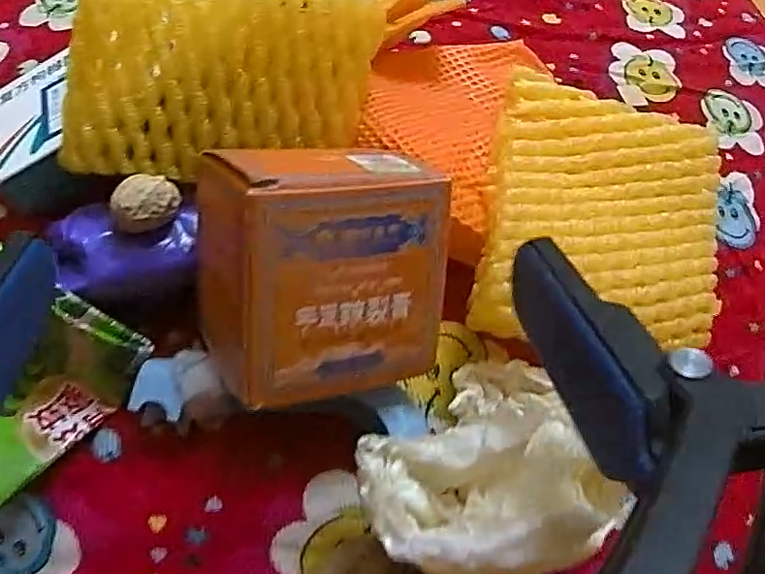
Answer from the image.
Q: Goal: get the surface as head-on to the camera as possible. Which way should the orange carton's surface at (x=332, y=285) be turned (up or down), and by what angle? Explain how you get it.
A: Normal (right, down, forward): (0.47, 0.34, -0.81)
Result: Turn it up by 22°
